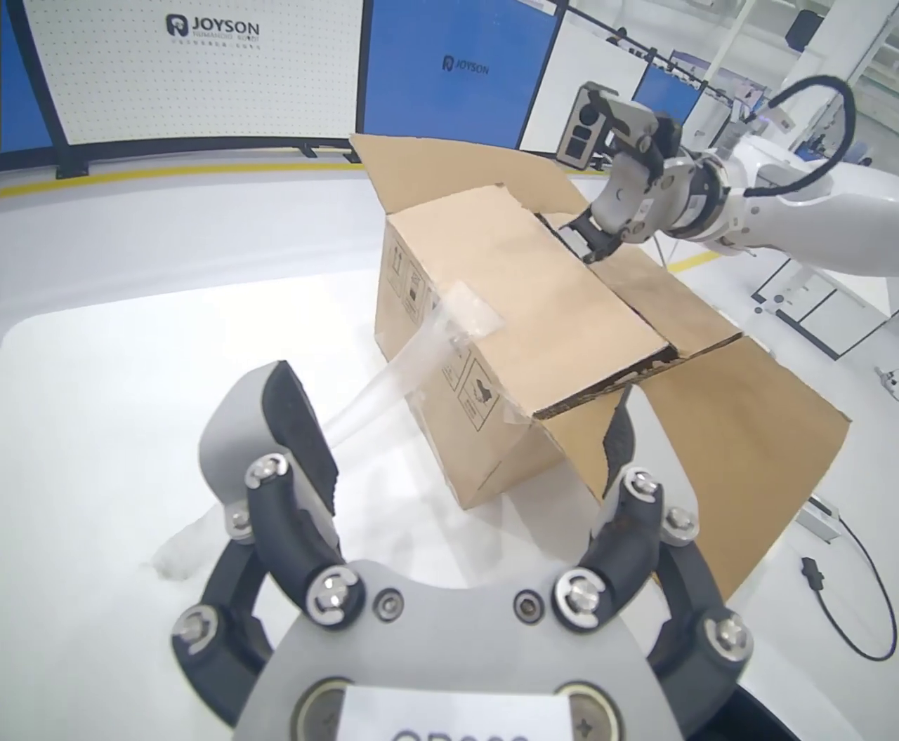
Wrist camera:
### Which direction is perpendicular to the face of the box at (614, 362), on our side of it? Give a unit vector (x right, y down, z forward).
(0.21, -0.60, -0.77)

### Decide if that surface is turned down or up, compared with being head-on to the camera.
Up

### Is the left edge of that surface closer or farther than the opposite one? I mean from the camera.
Closer

